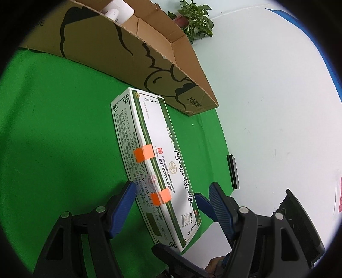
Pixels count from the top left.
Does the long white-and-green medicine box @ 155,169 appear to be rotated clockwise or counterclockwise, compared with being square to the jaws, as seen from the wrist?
counterclockwise

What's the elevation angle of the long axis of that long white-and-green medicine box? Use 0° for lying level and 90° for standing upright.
1°

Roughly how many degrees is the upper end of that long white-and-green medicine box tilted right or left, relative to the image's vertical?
left by 15°

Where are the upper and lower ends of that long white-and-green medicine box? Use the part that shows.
136,85 and 181,251

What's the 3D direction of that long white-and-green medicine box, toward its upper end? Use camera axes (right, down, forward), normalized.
x=-0.26, y=-0.95, z=0.17

